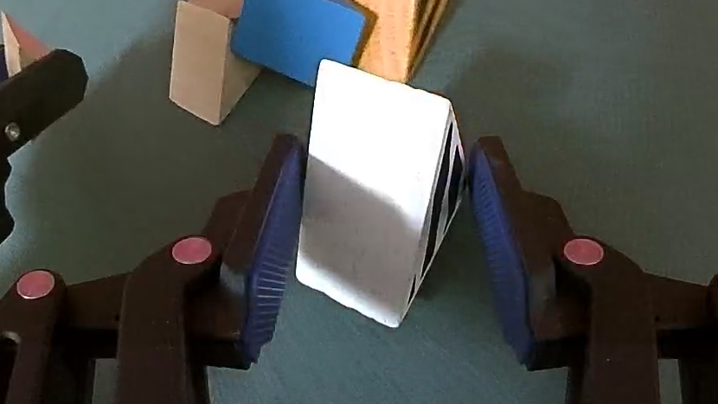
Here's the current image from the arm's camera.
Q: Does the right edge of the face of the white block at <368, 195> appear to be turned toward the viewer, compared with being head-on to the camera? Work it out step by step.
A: Normal (right, down, forward): [-0.48, 0.40, -0.78]
Result: yep
